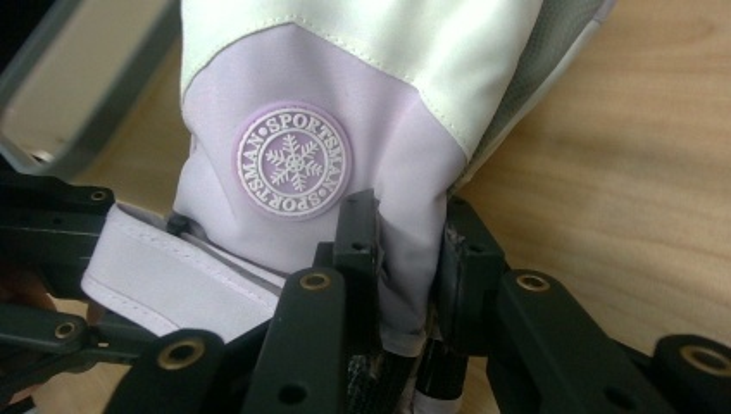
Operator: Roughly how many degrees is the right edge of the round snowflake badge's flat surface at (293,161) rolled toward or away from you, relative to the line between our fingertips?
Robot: toward me by 2 degrees
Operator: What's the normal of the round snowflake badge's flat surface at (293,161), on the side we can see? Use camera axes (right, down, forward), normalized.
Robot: [-0.03, 0.21, -0.98]
